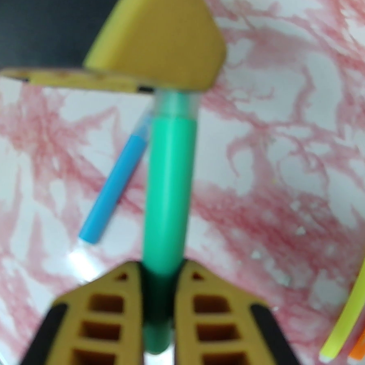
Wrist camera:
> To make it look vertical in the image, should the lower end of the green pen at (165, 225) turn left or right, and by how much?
turn it 6° right
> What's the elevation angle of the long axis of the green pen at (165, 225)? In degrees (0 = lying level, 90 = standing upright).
23°
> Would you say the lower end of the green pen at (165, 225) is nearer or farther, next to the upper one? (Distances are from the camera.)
farther
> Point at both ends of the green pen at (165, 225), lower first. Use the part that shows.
(151, 353) and (177, 90)
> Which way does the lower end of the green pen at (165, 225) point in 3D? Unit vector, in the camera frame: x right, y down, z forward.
x=-0.10, y=0.97, z=0.21
